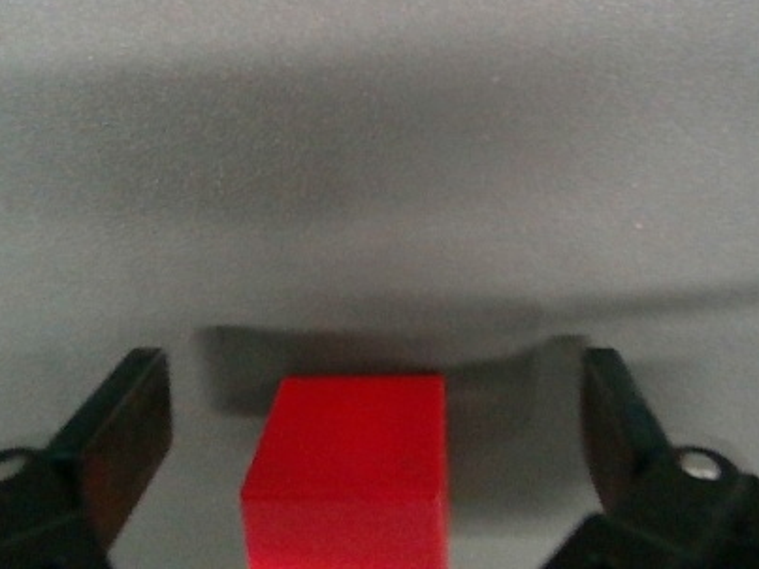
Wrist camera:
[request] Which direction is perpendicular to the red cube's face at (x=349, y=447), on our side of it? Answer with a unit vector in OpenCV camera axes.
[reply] (-0.05, -0.88, -0.47)
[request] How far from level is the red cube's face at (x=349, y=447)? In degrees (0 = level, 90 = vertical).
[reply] 86°.
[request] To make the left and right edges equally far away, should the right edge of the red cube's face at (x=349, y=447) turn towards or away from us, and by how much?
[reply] Turn it 6° away from us.
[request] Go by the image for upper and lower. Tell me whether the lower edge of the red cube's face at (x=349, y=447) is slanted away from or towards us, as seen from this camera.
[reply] Towards.
